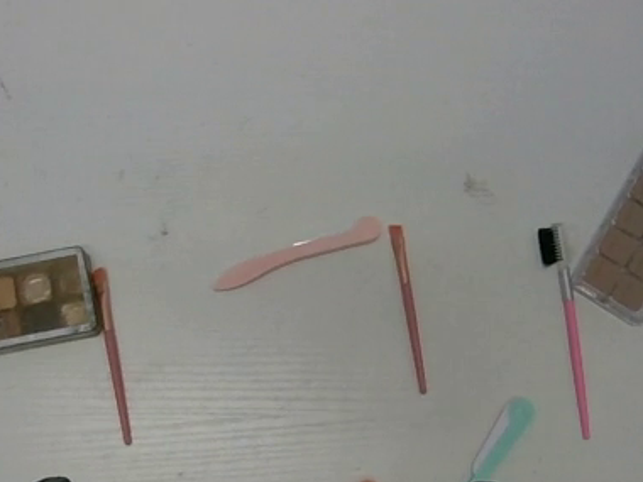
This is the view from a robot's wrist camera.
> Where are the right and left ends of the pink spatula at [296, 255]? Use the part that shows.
[383, 227] and [211, 282]
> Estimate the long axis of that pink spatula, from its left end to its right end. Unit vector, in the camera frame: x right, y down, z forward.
x=0.95, y=-0.29, z=0.15
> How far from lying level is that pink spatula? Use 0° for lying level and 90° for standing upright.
2 deg
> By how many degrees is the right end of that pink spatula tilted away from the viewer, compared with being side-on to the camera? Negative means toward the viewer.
7
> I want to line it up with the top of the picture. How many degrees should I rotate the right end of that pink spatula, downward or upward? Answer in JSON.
{"turn": "down", "degrees": 18}
